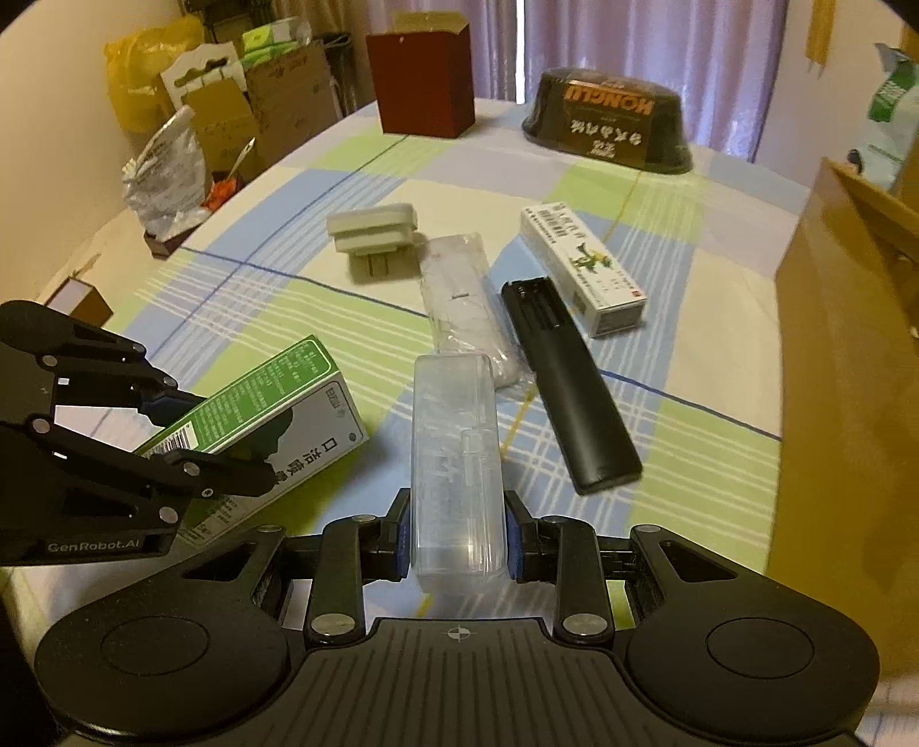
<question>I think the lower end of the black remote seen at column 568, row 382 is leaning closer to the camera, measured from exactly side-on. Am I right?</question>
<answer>yes</answer>
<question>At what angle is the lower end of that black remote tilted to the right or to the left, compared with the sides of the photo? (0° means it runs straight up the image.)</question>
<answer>24 deg to the right</answer>
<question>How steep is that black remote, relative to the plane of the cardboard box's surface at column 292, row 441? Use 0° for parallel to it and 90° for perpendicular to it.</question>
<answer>64 deg</answer>
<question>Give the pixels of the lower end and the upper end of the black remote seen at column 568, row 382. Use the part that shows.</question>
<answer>column 613, row 489 and column 519, row 277</answer>
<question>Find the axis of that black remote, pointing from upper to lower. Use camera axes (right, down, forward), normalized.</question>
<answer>(0.22, 0.78, -0.59)</answer>
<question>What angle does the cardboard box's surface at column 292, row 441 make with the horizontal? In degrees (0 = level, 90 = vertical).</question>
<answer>82 deg</answer>
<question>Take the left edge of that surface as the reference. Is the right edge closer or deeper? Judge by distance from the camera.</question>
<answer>deeper</answer>
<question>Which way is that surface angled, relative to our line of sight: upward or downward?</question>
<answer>downward</answer>
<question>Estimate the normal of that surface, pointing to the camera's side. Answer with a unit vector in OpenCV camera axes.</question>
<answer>(0.59, 0.52, -0.61)</answer>
